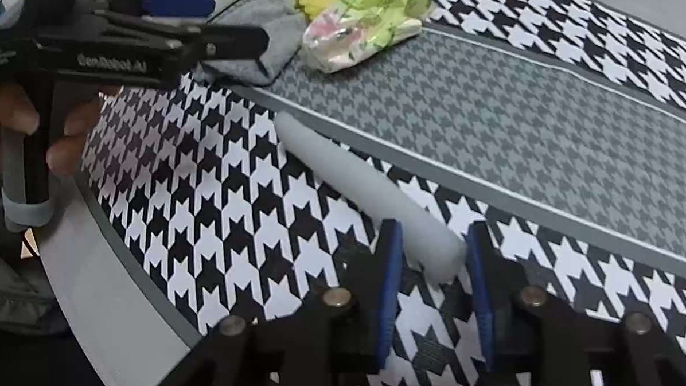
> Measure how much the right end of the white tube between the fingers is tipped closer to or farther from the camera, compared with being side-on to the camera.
closer by 34°
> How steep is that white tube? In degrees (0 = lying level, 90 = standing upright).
3°
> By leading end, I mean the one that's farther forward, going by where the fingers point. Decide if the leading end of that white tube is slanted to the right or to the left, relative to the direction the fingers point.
left
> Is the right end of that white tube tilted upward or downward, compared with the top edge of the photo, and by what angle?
down by 37°
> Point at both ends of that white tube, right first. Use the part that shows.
[466, 261] and [274, 117]
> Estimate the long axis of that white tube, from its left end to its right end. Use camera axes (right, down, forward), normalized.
(0.65, 0.52, -0.54)
